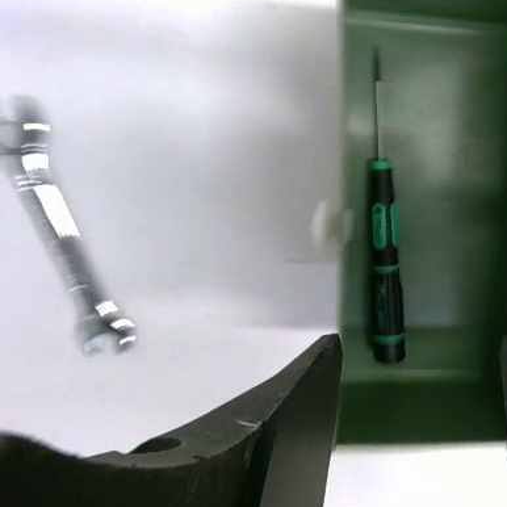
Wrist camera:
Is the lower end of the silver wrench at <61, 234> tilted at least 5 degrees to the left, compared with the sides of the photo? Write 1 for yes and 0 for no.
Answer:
0
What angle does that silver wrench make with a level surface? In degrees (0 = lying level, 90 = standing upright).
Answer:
0 degrees.
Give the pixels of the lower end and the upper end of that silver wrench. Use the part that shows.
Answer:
<114, 354> and <0, 99>
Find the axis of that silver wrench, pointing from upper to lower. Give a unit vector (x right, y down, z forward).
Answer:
(0.29, 0.93, 0.21)
